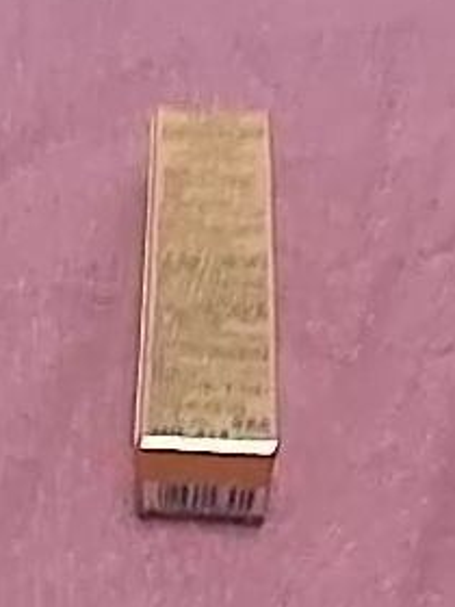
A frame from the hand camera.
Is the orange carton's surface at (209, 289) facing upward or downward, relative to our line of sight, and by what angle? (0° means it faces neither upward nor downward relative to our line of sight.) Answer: Up by 40 degrees
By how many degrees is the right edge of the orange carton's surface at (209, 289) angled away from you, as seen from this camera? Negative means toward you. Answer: 1
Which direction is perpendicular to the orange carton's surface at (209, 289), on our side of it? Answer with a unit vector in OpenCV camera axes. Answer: x=0.02, y=-0.63, z=-0.78
